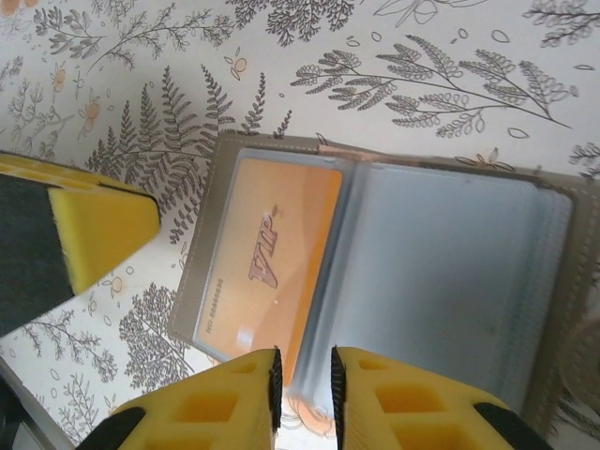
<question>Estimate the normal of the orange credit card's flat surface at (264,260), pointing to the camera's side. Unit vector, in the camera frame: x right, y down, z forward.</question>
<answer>(-0.51, -0.14, -0.85)</answer>
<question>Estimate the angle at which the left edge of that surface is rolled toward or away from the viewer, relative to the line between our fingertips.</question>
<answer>30° away</answer>
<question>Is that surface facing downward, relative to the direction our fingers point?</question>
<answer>No</answer>
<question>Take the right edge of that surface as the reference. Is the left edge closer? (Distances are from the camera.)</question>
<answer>No</answer>
